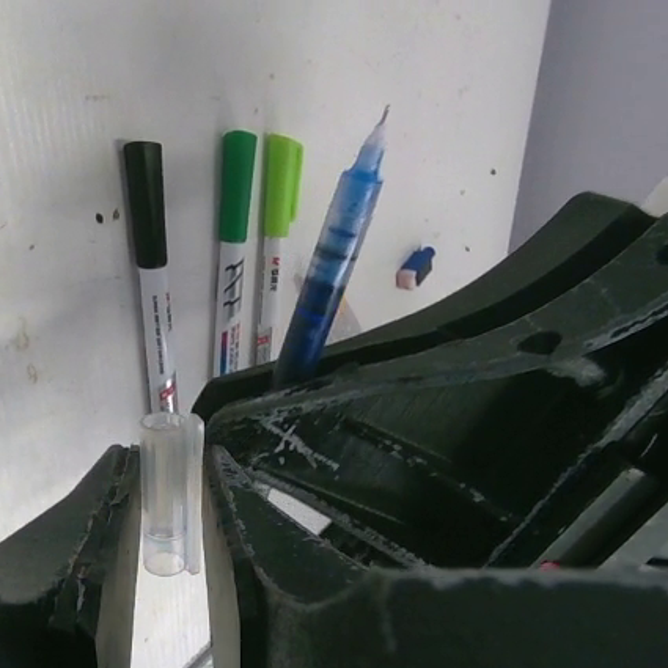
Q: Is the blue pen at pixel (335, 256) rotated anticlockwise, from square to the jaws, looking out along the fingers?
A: no
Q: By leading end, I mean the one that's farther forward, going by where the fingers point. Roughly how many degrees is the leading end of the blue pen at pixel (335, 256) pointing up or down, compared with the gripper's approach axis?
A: 64° up
